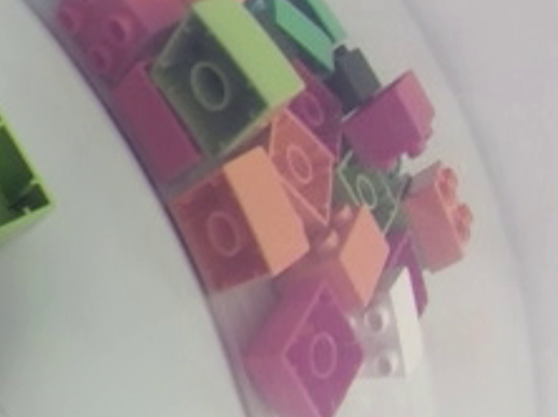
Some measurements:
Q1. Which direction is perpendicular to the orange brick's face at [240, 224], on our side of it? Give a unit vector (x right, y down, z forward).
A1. x=-0.58, y=0.36, z=-0.73

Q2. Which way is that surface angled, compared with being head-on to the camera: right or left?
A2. Left

